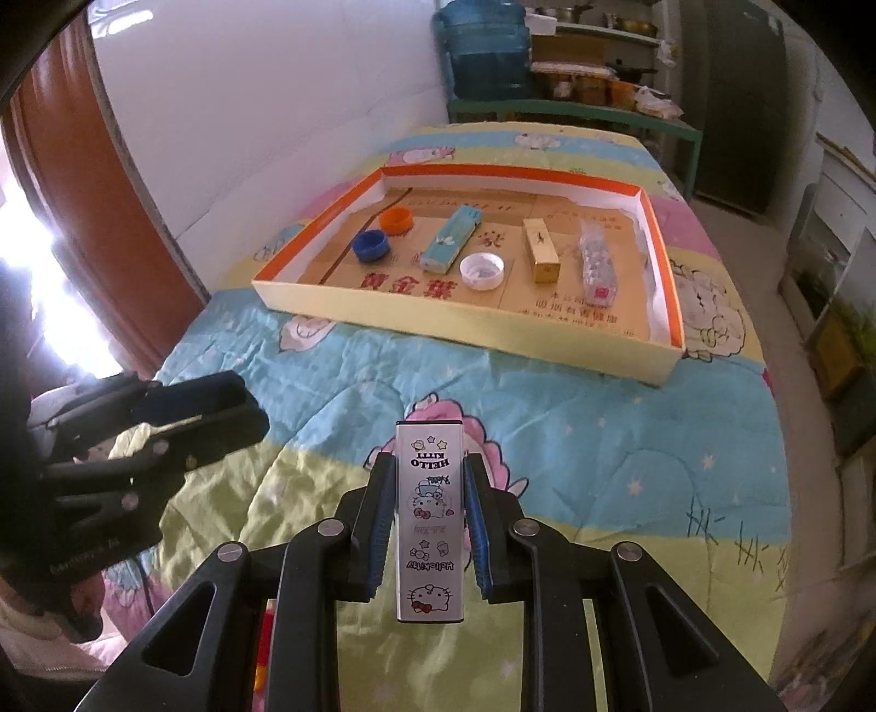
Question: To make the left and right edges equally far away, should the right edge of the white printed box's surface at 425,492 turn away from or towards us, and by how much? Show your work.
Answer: Normal (right, down, forward): (-0.08, -0.46, -0.89)
Result: turn it 6° away from us

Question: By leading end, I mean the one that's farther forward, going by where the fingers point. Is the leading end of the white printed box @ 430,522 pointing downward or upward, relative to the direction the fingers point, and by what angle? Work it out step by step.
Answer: Ends: upper 430,420; lower 430,622
Axis, lower to upper (right, down, forward): (-0.01, -0.91, 0.42)
Fingers: (-0.02, -0.20, 0.98)
Result: 53° upward

